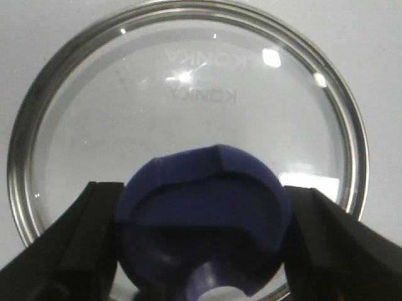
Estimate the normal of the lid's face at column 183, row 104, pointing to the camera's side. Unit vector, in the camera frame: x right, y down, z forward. [0.03, 0.20, -0.98]
